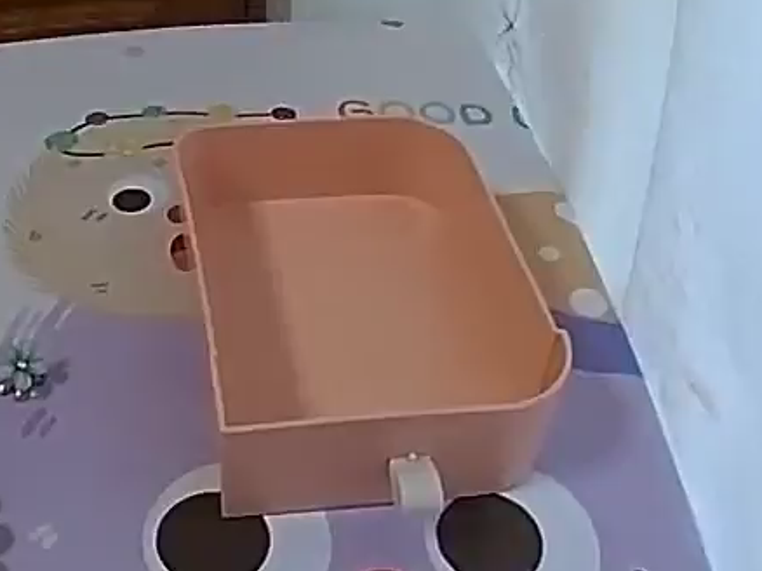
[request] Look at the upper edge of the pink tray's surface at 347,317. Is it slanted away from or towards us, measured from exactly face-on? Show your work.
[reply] Normal (right, down, forward): (0.12, -0.73, -0.68)
Result: Away
